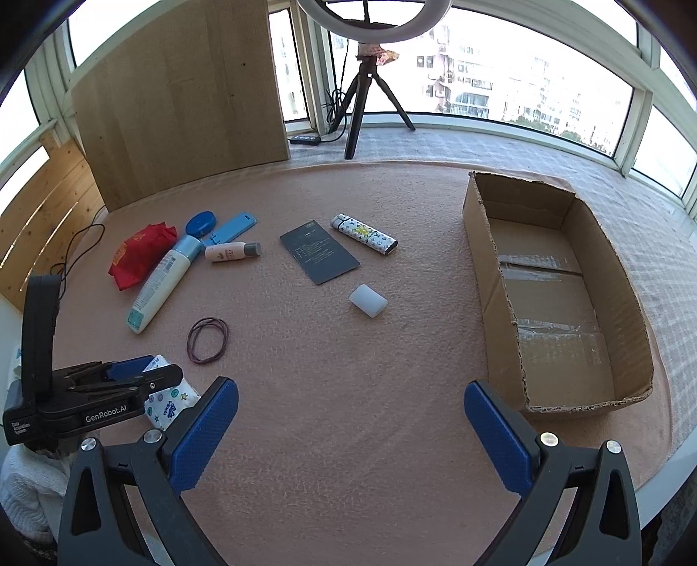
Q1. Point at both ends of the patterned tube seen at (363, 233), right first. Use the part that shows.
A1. (394, 249) and (332, 218)

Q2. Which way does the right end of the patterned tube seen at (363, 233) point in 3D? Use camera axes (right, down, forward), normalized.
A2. x=0.75, y=0.49, z=-0.45

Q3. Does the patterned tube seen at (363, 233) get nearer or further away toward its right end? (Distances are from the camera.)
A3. Nearer

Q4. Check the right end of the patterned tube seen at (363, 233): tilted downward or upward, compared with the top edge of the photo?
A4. Down

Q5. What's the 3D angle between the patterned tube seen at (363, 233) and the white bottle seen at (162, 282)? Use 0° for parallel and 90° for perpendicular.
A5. 72 degrees

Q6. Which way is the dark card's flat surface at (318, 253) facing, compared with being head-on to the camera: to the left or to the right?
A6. Left

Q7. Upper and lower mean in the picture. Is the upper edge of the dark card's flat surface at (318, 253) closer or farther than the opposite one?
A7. Farther

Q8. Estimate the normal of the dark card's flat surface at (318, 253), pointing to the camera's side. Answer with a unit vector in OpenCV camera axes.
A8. x=-0.10, y=-0.59, z=-0.80

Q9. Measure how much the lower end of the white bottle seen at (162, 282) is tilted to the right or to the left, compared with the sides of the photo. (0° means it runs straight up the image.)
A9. Left by 34 degrees

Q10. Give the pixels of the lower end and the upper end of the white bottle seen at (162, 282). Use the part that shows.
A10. (132, 330) and (195, 237)

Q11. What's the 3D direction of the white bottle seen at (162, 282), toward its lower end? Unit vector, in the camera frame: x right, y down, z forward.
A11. x=-0.40, y=0.78, z=-0.48

